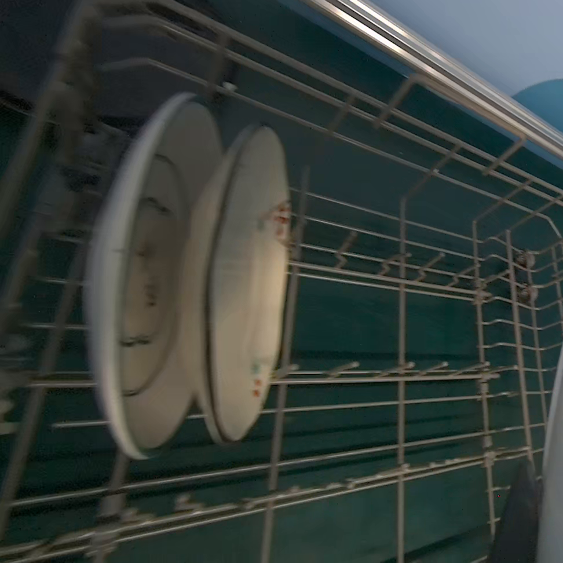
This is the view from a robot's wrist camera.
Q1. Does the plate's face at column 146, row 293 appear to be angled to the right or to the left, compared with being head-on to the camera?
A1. right

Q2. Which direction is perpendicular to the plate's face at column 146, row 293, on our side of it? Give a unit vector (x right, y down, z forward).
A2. [0.99, 0.03, -0.14]

